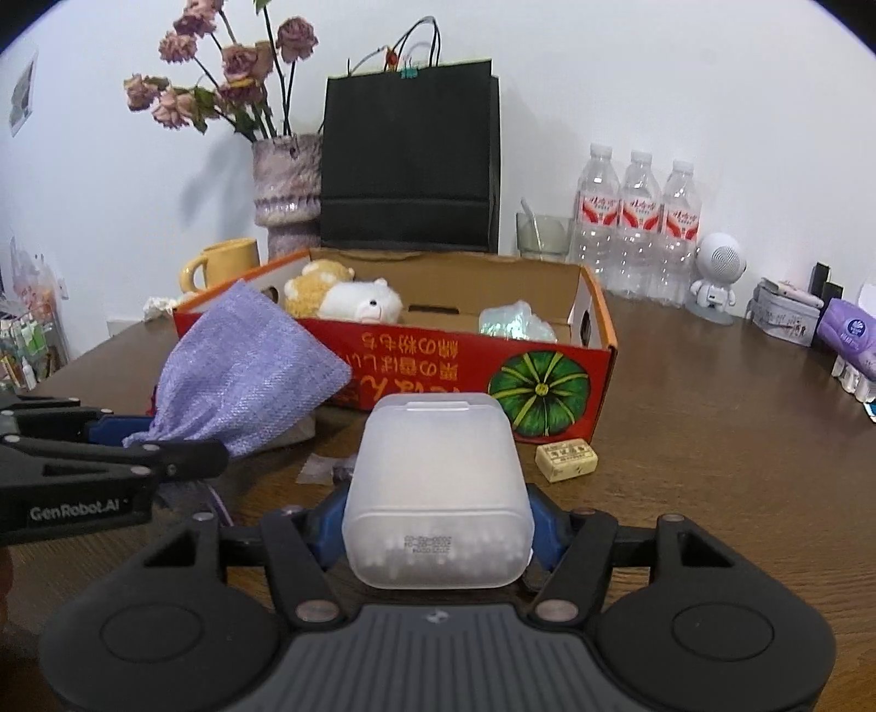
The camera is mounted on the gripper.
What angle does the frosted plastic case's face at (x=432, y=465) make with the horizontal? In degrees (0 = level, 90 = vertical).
4°.

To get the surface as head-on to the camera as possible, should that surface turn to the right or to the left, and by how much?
Turn it 3° right.

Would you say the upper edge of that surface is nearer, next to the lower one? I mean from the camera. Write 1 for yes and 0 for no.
0

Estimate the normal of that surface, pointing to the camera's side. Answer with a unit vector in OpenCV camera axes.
x=-0.02, y=-0.93, z=-0.36

